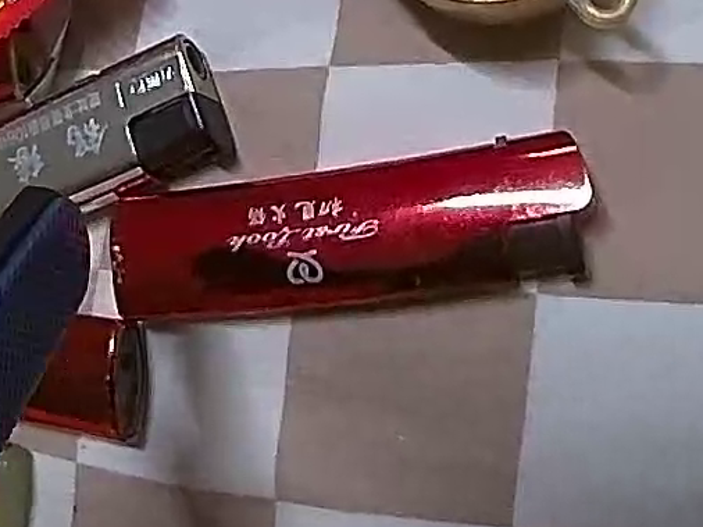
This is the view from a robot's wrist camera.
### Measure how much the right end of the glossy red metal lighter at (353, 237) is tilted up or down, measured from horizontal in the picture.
9° up

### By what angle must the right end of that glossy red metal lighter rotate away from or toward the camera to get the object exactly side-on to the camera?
Turn it 18° away from the camera

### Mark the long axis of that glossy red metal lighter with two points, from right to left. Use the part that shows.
(593, 193) and (112, 267)

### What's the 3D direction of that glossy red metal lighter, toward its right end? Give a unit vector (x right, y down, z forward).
x=0.94, y=-0.15, z=-0.29

